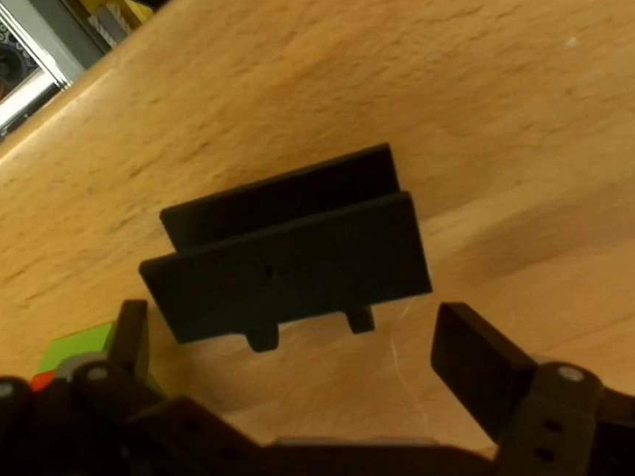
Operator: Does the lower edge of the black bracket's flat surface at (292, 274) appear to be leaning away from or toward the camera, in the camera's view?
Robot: away
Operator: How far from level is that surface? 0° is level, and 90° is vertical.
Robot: 1 degree
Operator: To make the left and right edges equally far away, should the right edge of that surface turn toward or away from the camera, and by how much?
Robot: turn it 2 degrees toward the camera
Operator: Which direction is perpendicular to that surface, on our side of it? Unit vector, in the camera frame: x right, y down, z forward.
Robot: (0.07, 0.54, -0.84)
